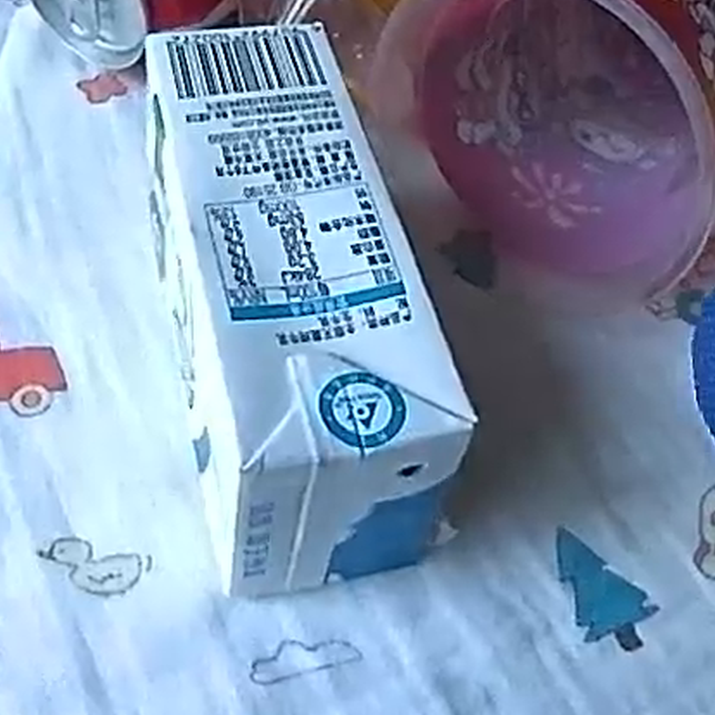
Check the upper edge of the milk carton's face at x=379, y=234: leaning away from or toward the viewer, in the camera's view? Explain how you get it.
Normal (right, down, forward): x=0.12, y=-0.52, z=-0.84
Result: Away.
